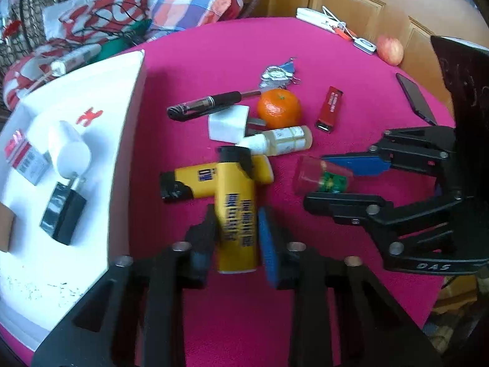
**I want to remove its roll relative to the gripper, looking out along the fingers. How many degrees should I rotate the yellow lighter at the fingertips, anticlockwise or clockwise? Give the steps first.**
Ends: upper (235,145); lower (238,273)
Axis, lower to upper (right, down, forward): [-0.04, -0.96, 0.27]
Fingers: [-0.05, -0.35, 0.93]
Result: Turn it 2 deg clockwise.

